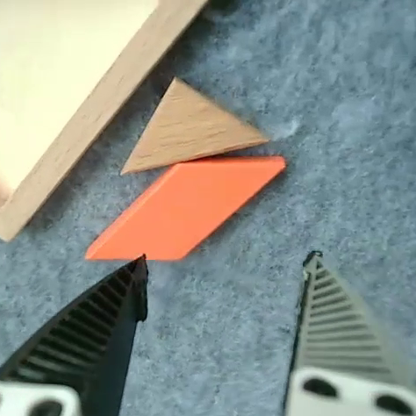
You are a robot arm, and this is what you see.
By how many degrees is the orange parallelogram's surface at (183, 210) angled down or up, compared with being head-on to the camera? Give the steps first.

Normal (right, down, forward): [0.03, 0.40, -0.91]
Result: down by 24°

